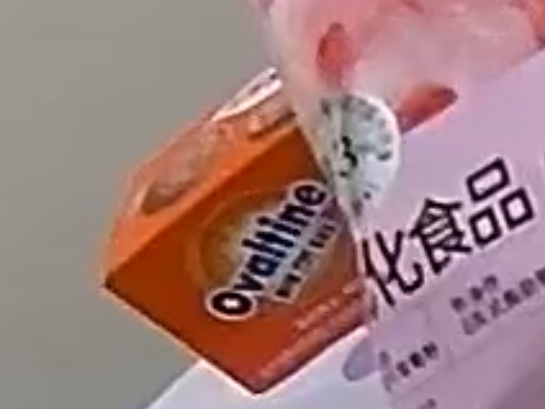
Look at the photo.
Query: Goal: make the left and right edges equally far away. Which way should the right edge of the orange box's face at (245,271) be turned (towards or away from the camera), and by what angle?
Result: Turn it 6 deg away from the camera
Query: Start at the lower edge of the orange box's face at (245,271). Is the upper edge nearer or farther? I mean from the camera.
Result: Nearer
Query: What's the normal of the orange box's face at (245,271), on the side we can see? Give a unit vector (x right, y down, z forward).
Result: [-0.08, 0.56, -0.83]
